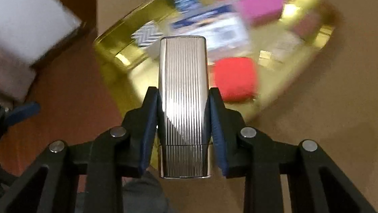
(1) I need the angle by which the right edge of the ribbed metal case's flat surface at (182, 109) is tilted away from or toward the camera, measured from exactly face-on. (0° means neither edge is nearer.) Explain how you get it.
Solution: Normal (right, down, forward): x=0.01, y=-0.09, z=-1.00
Result: 1 degree toward
